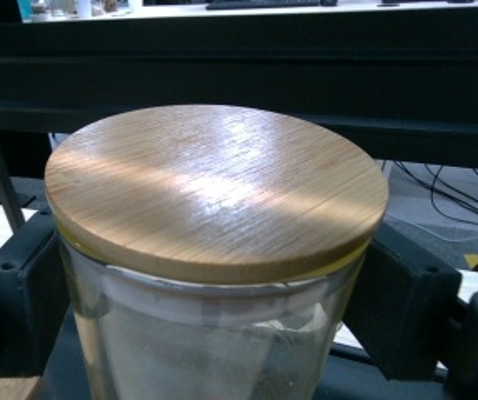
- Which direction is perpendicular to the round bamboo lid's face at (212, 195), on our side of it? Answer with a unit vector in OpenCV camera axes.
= [0.13, -0.81, -0.57]
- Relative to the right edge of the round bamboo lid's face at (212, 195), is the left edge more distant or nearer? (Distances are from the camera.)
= nearer
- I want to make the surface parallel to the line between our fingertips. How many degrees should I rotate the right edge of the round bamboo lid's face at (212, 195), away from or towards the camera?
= 0 degrees
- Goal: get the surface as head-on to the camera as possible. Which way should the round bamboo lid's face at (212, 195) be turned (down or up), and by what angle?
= turn it down by 56 degrees
